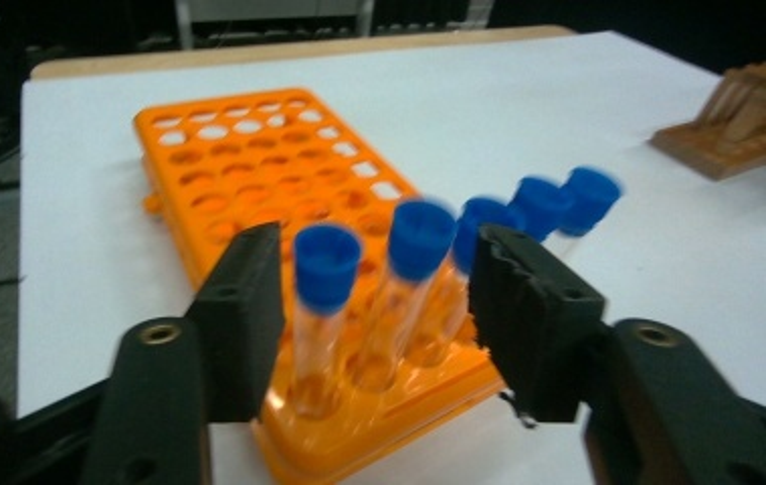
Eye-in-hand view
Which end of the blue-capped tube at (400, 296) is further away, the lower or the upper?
the lower end
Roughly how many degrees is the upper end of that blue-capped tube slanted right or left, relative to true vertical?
right by 2°
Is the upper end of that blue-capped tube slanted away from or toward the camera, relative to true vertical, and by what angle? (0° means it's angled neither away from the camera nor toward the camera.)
toward the camera by 1°
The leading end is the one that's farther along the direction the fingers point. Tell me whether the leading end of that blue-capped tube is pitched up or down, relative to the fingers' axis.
down
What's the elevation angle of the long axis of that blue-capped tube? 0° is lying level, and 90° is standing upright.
88°
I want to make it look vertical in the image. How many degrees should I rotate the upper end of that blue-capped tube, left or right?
turn it left by 20°
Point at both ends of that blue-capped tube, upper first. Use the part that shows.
(433, 203) and (366, 391)
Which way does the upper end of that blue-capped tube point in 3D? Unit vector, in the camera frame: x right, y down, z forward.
x=0.19, y=-0.70, z=-0.69
